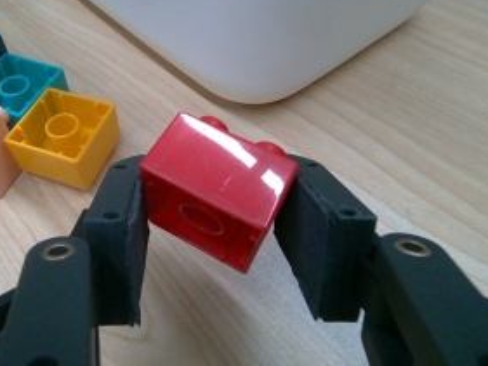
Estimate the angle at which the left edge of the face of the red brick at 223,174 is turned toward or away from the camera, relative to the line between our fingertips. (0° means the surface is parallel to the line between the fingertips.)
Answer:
away by 1 deg
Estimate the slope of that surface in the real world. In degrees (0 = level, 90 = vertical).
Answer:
7 deg
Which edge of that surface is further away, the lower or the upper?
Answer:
upper
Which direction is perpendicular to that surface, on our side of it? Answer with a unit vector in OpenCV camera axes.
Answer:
[0.14, -0.45, -0.88]
